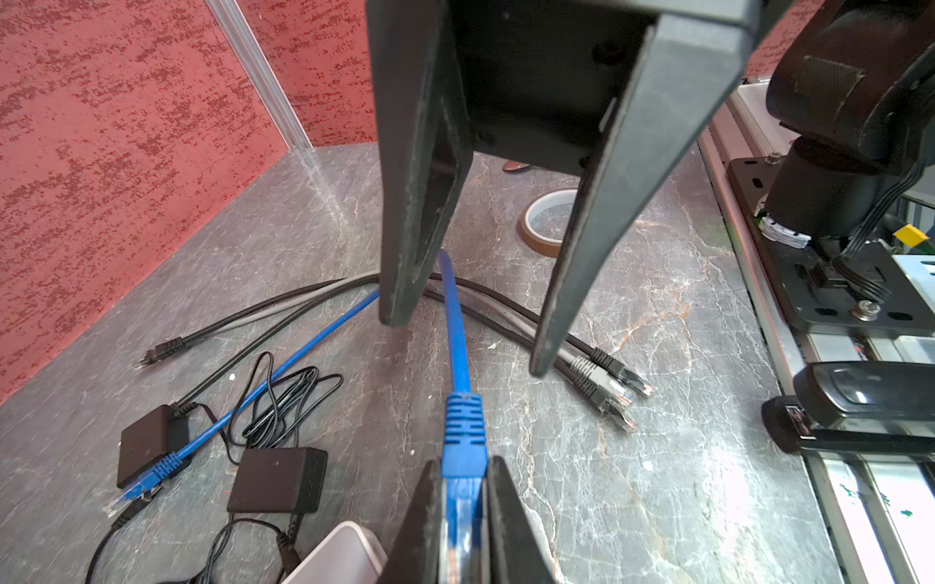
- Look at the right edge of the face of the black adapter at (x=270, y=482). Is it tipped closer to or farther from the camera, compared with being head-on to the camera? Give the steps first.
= Normal (right, down, forward): (-0.20, -0.52, -0.83)
Result: closer
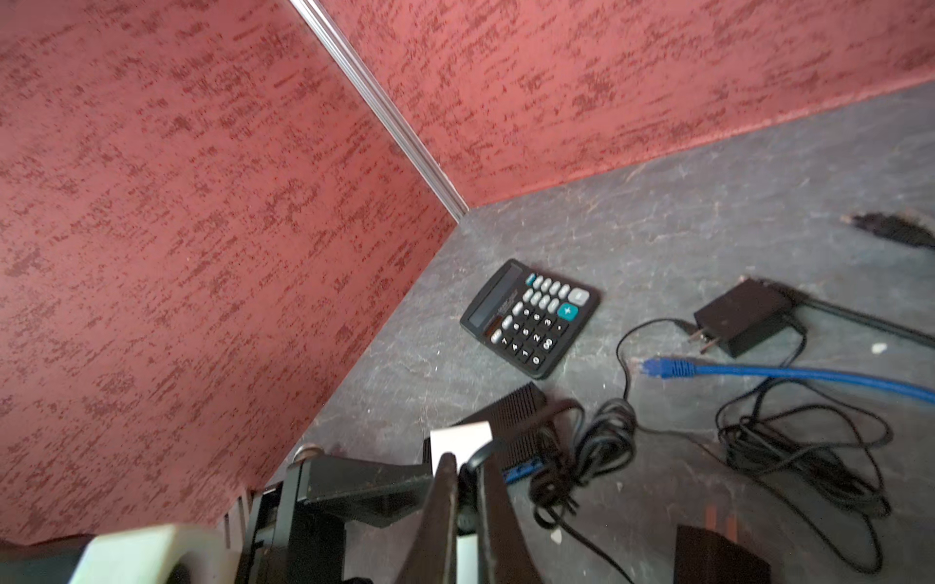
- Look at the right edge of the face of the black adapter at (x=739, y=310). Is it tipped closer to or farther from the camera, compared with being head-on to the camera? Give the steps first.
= Normal (right, down, forward): (-0.59, -0.64, -0.50)
Result: closer
